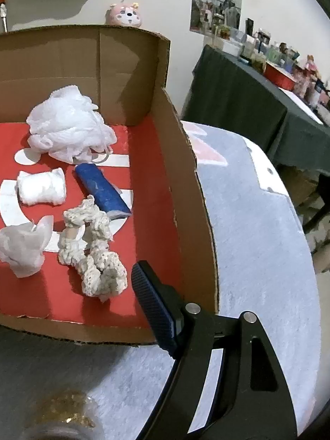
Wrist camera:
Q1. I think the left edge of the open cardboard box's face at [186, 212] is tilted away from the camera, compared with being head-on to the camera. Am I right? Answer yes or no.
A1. Yes.

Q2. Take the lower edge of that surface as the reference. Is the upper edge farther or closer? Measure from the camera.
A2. Farther.

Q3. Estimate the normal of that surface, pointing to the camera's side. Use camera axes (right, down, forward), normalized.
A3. x=-0.94, y=-0.09, z=-0.32

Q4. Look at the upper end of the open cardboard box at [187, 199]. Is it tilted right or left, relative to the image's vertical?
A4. Left.

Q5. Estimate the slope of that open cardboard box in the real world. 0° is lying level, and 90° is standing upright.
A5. 1 deg.

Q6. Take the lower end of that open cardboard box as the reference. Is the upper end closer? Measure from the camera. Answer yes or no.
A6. No.

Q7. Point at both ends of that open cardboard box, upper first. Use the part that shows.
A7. [153, 89] and [199, 313]

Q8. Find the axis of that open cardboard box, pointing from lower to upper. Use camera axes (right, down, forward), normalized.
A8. x=-0.09, y=-0.85, z=0.51

